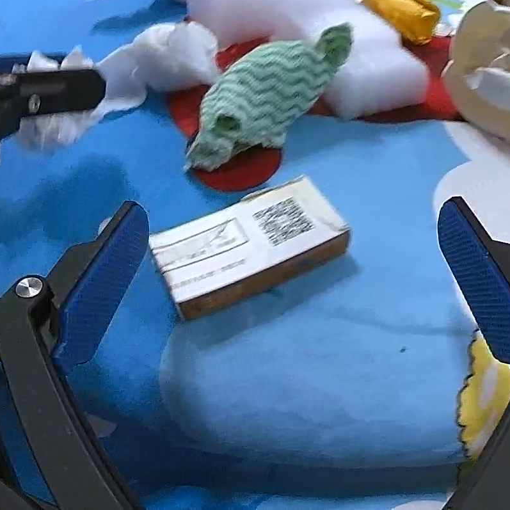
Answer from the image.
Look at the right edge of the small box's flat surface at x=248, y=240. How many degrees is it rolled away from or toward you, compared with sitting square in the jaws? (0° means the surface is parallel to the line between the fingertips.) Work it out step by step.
Normal (right, down, forward): [-0.07, -0.54, -0.84]
Line between the fingertips: [1.00, 0.02, -0.10]
Result: 0°

